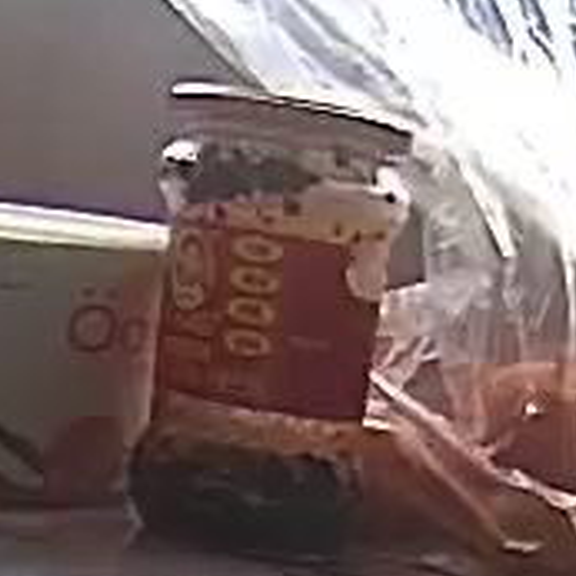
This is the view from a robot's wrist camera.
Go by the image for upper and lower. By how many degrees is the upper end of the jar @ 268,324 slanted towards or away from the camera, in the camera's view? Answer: 5 deg towards the camera
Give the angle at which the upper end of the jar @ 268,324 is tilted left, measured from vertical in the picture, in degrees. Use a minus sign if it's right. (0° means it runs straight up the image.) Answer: -6
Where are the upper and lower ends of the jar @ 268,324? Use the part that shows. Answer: 289,96 and 243,555
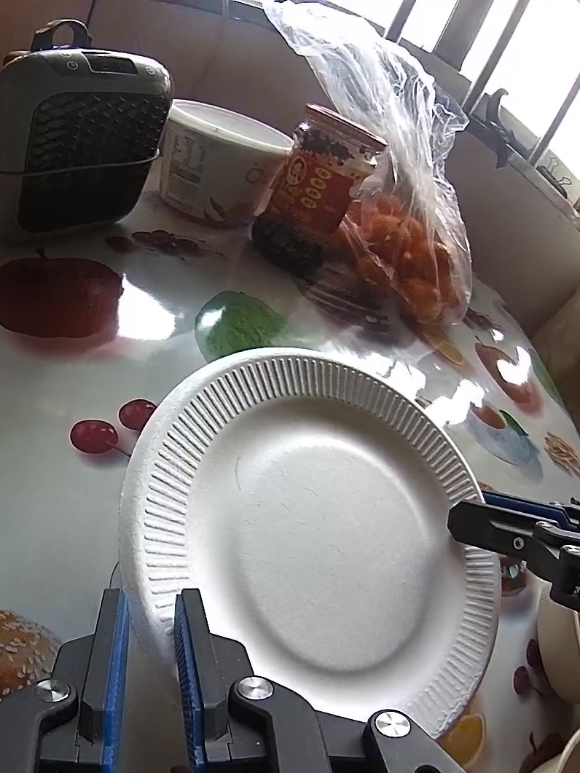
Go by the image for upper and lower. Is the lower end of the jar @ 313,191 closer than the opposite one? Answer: no
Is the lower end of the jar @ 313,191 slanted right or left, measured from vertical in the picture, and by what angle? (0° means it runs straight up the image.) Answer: 25 deg left
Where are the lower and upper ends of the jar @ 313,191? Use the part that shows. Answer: 278,265 and 347,118
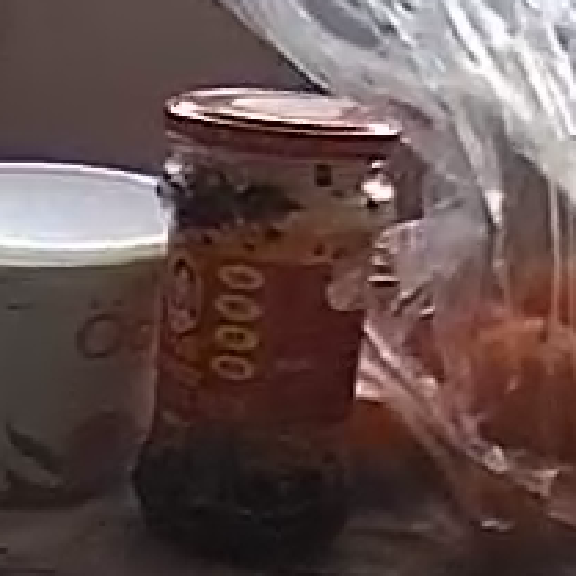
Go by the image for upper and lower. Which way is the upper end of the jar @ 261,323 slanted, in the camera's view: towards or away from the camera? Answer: towards the camera
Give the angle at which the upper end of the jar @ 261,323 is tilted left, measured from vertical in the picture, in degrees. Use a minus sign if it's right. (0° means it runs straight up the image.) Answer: -6
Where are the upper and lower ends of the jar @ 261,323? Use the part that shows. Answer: 287,88 and 235,561
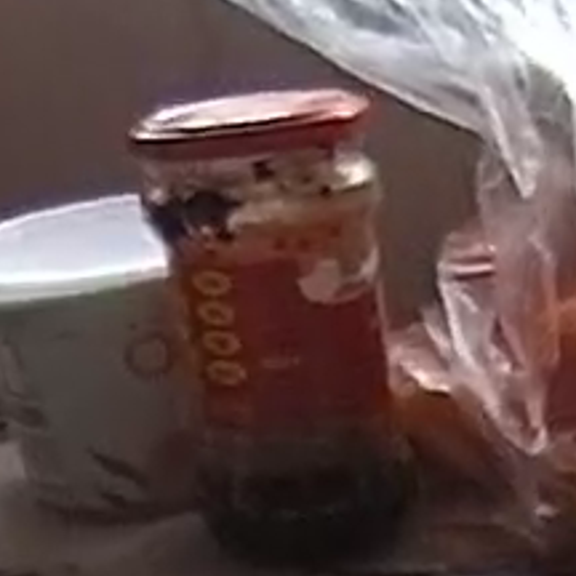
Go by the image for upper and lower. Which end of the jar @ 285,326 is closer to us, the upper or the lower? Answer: the upper end
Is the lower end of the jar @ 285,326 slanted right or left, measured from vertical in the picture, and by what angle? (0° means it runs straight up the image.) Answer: 7 deg right
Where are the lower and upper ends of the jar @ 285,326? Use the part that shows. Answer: 312,561 and 253,93
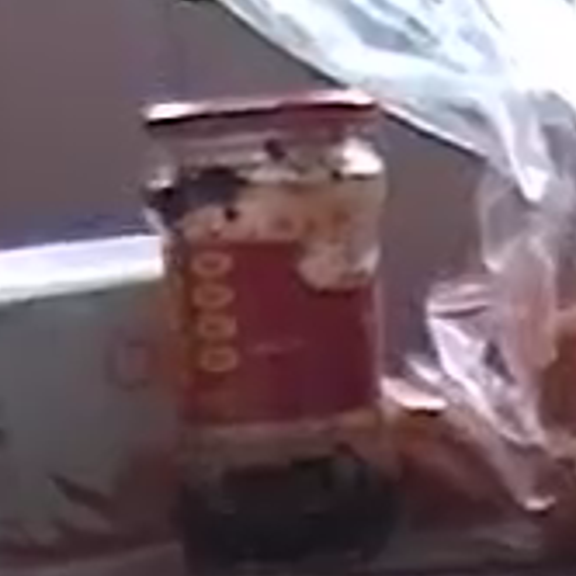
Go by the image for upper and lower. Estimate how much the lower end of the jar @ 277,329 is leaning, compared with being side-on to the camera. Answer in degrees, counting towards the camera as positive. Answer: -8
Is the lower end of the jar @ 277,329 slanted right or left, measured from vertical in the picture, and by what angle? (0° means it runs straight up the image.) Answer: 4 deg right
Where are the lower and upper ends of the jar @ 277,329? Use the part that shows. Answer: 295,565 and 260,95
